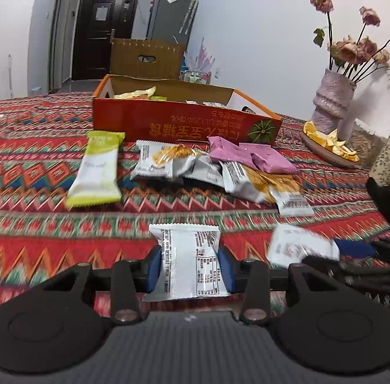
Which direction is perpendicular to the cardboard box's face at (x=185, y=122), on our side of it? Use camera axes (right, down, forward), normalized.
(0.25, 0.65, -0.72)

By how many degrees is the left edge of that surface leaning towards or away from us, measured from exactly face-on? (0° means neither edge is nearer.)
14° towards us

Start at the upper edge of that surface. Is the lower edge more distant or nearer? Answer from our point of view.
More distant

